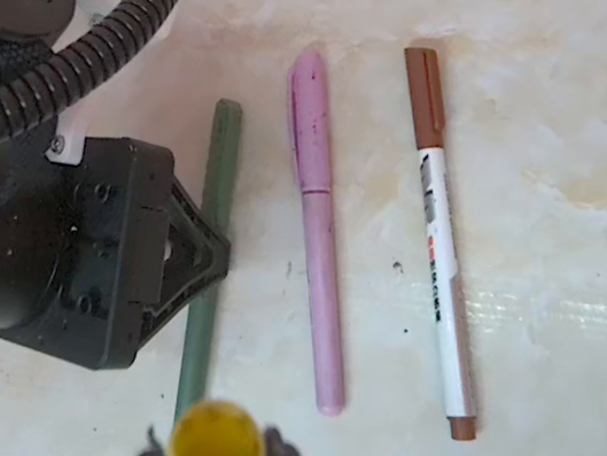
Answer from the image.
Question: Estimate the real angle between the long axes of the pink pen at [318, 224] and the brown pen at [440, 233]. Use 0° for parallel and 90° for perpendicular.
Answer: 1 degree

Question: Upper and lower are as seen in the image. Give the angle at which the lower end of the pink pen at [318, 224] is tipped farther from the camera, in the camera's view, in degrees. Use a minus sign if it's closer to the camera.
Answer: -5

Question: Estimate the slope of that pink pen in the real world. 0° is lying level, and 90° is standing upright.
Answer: 2 degrees

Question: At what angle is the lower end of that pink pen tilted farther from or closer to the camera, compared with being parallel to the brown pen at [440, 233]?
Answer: farther from the camera by 1 degree

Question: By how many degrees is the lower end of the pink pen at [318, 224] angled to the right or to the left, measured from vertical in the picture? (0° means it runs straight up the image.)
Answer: to the right by 4 degrees

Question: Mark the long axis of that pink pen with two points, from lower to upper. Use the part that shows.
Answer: [332, 415] and [305, 50]

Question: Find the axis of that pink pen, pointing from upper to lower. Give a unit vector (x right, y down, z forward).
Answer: [0.06, 0.99, -0.09]

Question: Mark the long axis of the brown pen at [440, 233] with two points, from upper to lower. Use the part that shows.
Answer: [419, 46] and [463, 440]

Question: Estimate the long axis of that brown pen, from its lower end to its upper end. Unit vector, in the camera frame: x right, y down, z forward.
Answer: [-0.05, -0.99, 0.11]

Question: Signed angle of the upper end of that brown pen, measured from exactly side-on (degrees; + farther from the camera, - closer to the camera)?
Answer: 6

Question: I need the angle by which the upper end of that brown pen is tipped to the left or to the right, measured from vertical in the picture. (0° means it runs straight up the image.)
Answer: to the left by 6 degrees

